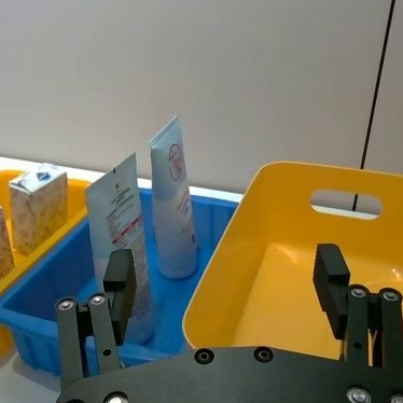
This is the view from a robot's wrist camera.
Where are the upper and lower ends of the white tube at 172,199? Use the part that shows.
165,118 and 179,279
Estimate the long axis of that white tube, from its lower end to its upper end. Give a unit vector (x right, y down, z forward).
x=-0.05, y=-0.90, z=-0.44
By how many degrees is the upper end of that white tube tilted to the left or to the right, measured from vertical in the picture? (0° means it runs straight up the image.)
5° left
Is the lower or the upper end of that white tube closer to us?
upper
